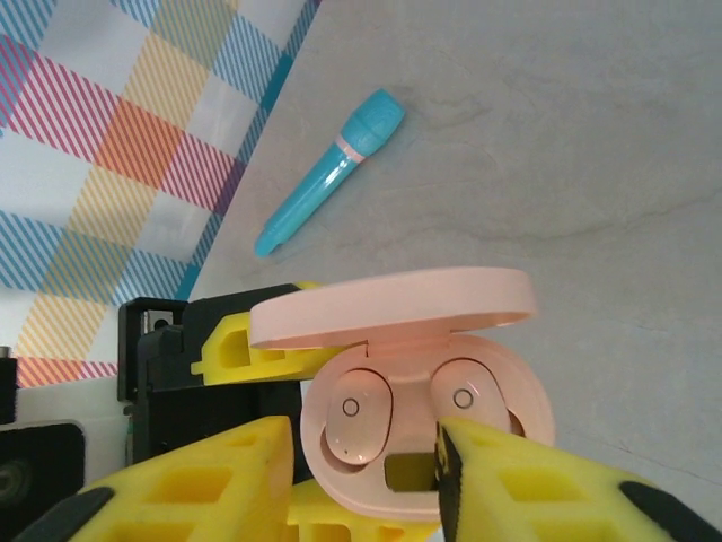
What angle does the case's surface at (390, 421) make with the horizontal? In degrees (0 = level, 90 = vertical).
19 degrees.
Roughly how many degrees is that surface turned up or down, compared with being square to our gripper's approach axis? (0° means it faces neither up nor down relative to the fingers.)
Up by 37 degrees.
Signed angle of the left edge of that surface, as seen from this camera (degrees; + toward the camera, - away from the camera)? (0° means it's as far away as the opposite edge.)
-15
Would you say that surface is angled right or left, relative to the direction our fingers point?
Left.
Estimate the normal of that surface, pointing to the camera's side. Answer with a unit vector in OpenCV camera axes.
x=-0.31, y=-0.18, z=-0.93
